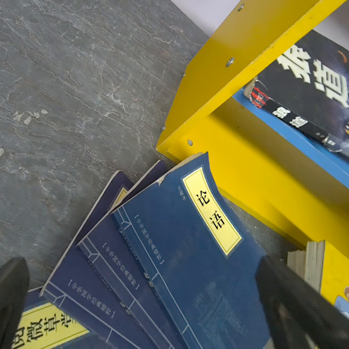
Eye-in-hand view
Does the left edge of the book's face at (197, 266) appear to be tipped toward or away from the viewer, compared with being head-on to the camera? Toward
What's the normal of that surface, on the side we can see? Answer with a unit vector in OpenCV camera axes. (0.53, -0.31, -0.79)
